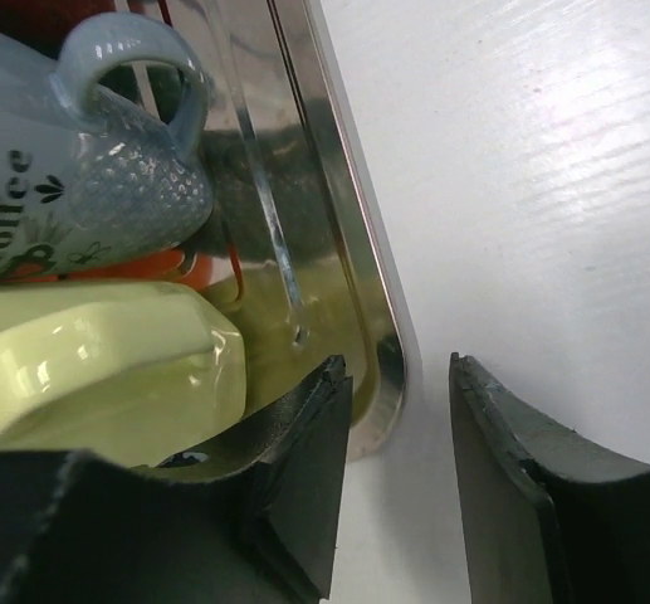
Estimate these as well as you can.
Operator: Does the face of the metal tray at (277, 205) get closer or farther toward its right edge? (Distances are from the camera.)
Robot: Closer.
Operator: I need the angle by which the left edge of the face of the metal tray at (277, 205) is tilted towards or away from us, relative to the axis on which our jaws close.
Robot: Away from us by 24 degrees.
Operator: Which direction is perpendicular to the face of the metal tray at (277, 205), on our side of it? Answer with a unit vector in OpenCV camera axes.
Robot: x=-0.54, y=0.10, z=-0.83
